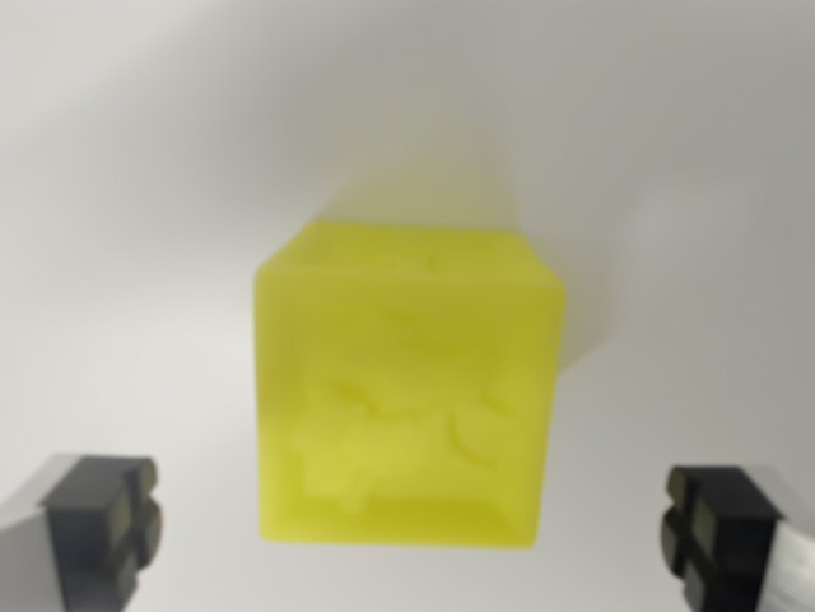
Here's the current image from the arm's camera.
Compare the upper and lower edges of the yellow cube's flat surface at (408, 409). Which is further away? Lower.
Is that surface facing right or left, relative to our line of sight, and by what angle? Right by 1°.
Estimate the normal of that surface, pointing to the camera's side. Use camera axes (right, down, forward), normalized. [0.01, 0.28, -0.96]
